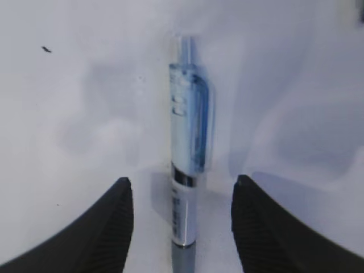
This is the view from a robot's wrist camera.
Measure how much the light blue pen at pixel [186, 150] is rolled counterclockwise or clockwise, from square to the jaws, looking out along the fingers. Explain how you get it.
Ends: upper [189, 36]; lower [184, 272]
Axis, lower to upper (right, down, forward): (0.01, -0.94, -0.35)
Fingers: (-0.02, -0.45, 0.89)
Result: 1° clockwise
